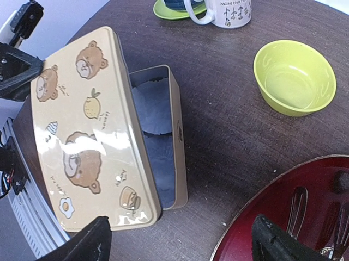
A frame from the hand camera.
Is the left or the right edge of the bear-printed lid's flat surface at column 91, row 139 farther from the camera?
the left edge

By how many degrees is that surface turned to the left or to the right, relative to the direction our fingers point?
10° to the left

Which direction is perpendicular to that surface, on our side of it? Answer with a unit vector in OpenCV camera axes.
(-0.18, -0.02, -0.98)

